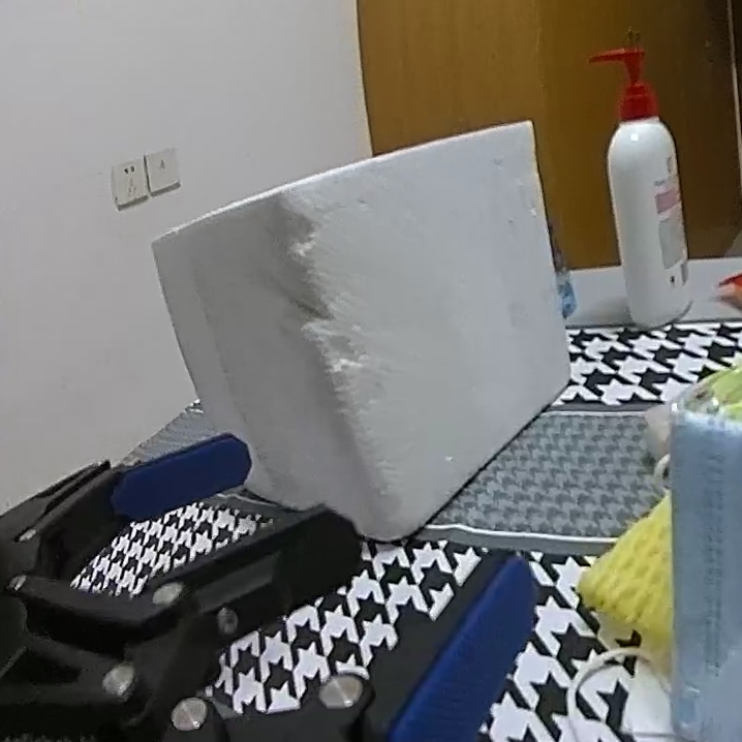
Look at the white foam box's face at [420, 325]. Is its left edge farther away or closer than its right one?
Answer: Closer
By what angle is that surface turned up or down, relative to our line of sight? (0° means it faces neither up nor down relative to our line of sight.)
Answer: 1° down
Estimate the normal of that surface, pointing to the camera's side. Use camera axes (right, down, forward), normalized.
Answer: (0.62, 0.04, -0.78)
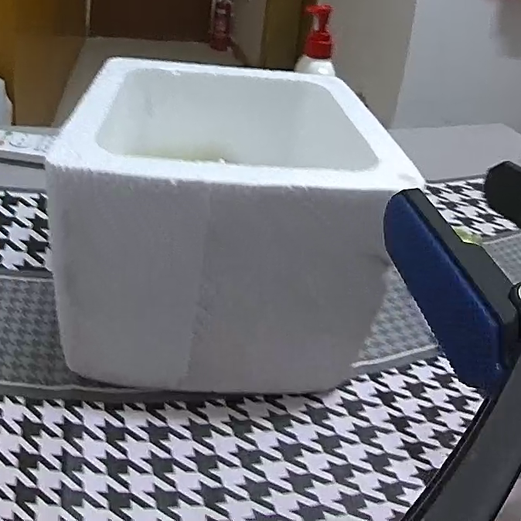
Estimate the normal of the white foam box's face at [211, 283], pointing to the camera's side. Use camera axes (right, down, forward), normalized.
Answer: (0.12, 0.65, -0.75)
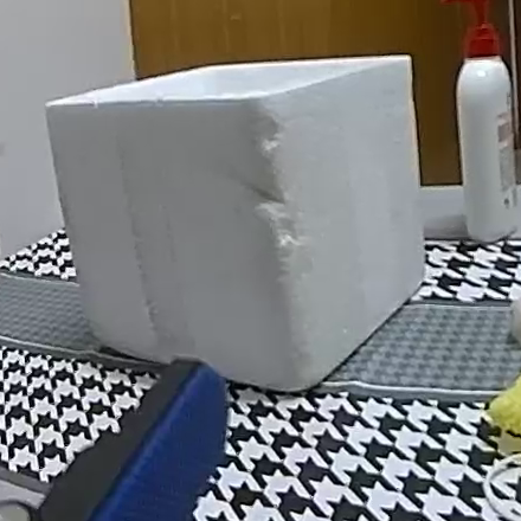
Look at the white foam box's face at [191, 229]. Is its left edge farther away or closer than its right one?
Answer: Farther away
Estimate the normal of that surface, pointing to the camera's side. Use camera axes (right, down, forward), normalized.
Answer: (-0.57, 0.35, -0.75)
